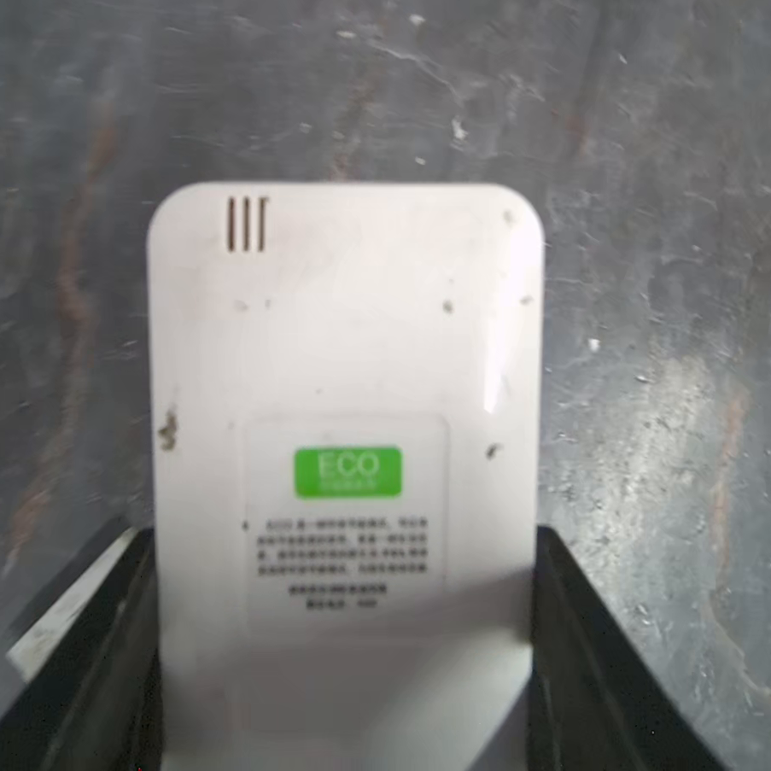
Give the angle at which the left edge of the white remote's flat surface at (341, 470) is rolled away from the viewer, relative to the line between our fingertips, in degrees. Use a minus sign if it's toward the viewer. 0
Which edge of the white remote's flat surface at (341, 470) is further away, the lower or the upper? the lower edge
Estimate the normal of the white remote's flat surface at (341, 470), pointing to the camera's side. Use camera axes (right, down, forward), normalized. (0.08, 0.31, -0.95)
